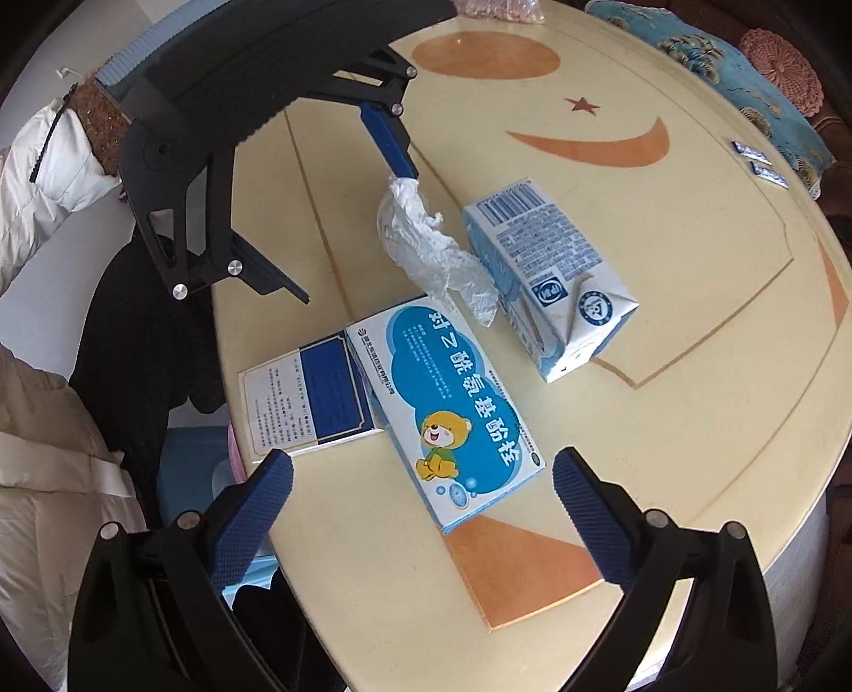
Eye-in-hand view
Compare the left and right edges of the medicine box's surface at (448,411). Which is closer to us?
The left edge
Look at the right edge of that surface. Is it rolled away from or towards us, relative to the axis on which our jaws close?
Away from us
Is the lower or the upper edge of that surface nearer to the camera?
The lower edge
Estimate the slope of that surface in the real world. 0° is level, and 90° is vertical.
20 degrees
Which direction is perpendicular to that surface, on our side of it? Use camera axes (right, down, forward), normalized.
x=0.16, y=-0.41, z=-0.90
